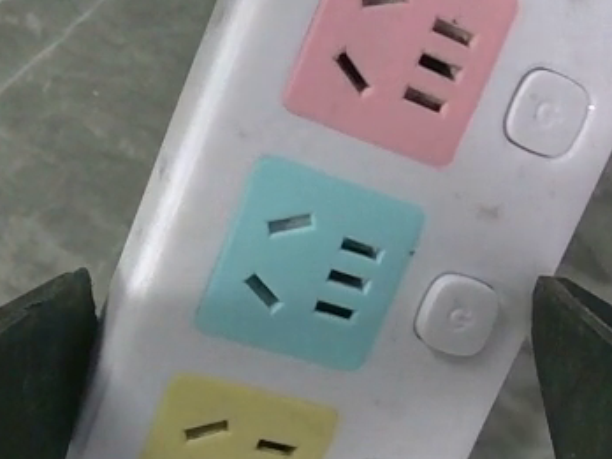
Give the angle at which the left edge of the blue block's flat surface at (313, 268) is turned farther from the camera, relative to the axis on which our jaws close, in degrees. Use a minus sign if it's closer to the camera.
-13
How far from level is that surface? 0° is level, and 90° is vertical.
37 degrees.
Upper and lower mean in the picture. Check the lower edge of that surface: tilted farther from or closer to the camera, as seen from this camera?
Farther.
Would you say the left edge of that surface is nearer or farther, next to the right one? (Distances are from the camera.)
Nearer.
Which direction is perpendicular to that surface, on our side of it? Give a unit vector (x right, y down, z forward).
[0.17, 0.26, -0.95]
